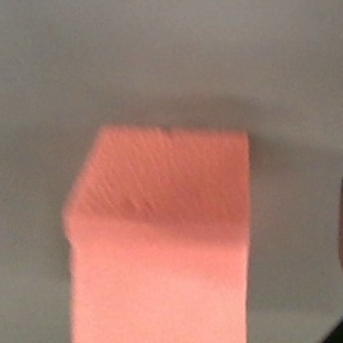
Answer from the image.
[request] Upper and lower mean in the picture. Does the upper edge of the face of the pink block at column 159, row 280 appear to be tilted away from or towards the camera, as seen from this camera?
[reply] Towards the camera.
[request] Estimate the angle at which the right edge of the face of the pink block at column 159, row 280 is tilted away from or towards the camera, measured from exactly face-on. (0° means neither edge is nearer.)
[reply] Towards the camera by 8°.
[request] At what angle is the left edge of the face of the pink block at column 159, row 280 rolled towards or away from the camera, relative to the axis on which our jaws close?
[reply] Away from the camera by 2°.
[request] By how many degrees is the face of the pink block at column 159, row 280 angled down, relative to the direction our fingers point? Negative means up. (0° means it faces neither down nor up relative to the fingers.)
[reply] 7
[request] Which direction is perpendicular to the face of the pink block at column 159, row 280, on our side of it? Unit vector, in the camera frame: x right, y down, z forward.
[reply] [-0.09, 0.49, -0.87]
